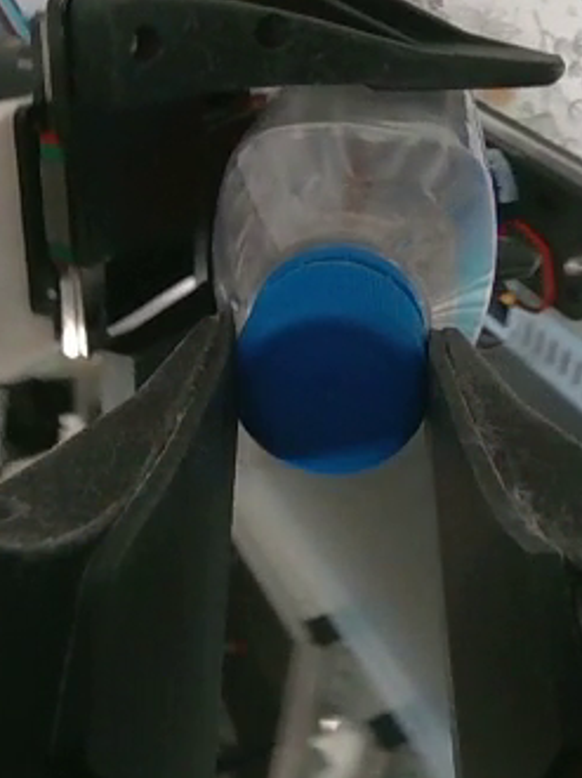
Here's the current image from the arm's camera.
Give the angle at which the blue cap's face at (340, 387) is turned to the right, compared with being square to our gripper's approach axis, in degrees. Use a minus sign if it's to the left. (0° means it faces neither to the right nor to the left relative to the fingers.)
-1

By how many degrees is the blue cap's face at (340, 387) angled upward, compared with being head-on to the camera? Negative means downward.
-21

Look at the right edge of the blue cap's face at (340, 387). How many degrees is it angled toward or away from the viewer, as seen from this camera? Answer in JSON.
{"direction": "toward", "degrees": 2}

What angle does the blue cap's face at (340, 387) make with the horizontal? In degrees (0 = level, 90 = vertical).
57 degrees

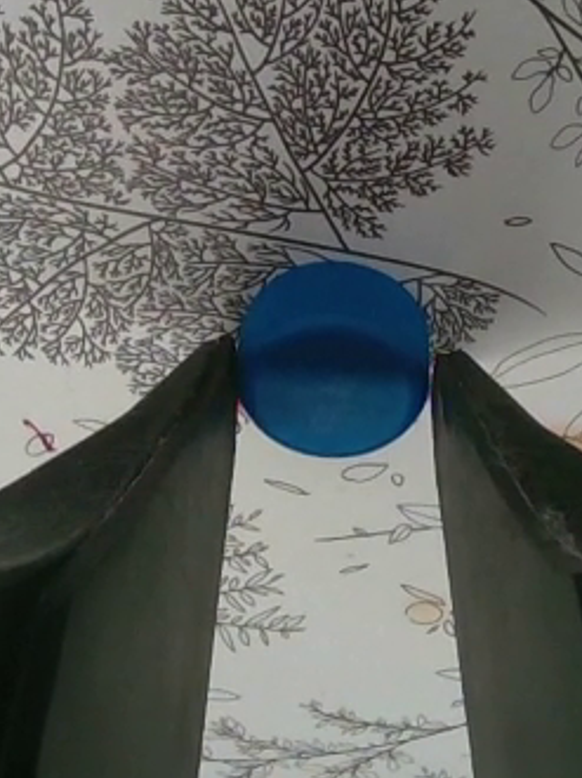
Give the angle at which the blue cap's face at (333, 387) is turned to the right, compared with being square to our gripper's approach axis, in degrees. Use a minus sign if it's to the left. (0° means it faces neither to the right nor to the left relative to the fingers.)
0

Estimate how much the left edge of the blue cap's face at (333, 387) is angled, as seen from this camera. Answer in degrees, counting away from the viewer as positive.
1

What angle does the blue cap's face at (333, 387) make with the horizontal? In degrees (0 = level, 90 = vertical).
9 degrees

